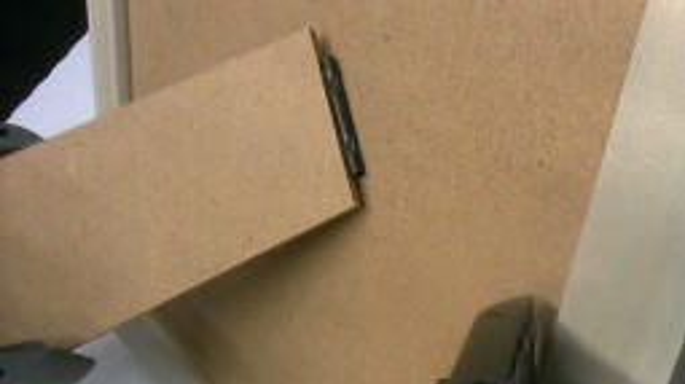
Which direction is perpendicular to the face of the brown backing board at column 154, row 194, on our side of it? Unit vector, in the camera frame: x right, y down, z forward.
[-0.38, -0.09, -0.92]

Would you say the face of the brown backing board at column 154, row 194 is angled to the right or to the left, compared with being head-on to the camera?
Left

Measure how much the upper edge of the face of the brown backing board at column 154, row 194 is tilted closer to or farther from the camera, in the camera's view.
Farther by 4 deg

